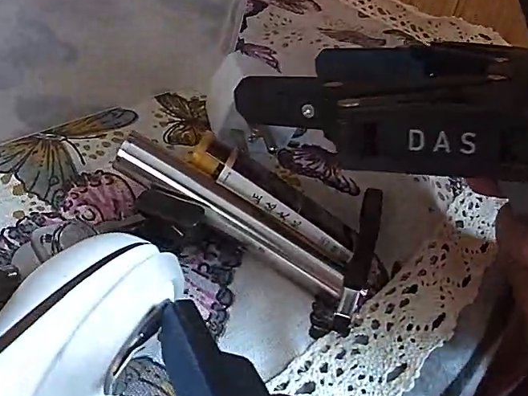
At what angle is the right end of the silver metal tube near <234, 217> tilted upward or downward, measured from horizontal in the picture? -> 36° down
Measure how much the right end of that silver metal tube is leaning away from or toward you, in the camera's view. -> 5° away
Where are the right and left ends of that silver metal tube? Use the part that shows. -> <341, 296> and <124, 140>
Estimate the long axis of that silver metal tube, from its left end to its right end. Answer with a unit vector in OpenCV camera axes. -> x=0.82, y=0.57, z=0.11
